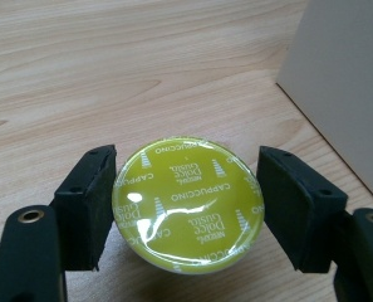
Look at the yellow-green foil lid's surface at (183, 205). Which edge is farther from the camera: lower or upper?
Upper
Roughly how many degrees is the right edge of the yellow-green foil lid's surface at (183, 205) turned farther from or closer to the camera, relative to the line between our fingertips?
0 deg
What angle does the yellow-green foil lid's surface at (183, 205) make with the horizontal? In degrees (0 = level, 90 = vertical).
0 deg
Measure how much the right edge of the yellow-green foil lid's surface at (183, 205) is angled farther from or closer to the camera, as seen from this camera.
Farther by 5 deg
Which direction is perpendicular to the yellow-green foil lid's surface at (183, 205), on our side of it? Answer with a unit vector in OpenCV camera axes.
x=0.08, y=-0.58, z=-0.81
